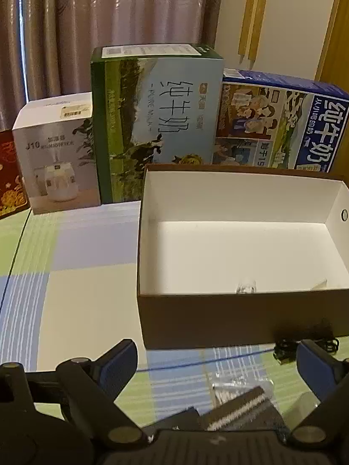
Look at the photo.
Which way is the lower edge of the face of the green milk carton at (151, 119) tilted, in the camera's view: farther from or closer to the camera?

farther

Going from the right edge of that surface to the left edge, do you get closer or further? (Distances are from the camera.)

closer

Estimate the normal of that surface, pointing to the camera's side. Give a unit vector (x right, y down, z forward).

[0.20, 0.69, -0.69]

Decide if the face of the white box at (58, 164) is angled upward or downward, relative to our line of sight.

down

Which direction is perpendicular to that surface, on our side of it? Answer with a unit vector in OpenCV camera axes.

[0.20, 0.68, -0.71]

